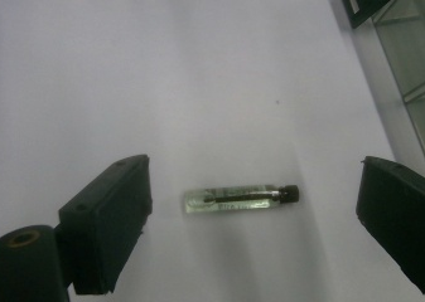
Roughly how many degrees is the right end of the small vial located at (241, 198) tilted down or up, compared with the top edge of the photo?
4° up
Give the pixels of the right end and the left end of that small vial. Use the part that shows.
(298, 194) and (185, 201)
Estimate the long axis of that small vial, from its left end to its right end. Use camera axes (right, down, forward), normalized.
[1.00, -0.06, -0.03]
